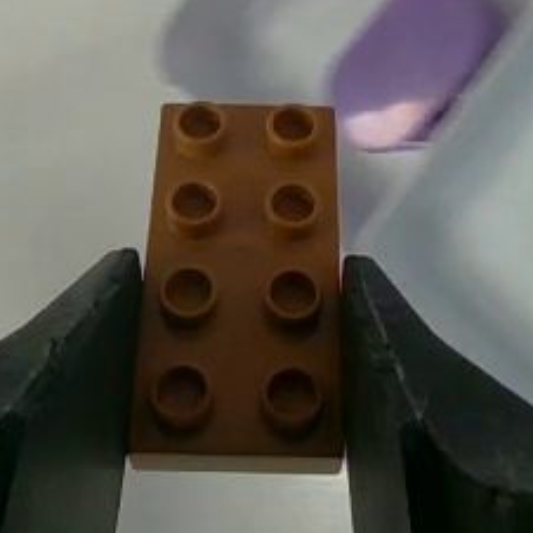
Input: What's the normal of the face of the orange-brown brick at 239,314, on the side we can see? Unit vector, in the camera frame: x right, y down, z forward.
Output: [-0.02, -0.45, -0.89]
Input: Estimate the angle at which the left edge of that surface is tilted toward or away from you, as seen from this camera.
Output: 3 degrees away from me
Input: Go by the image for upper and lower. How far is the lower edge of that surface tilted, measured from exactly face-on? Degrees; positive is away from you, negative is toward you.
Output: -24
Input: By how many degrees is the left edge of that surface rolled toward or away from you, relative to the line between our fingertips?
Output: 0 degrees
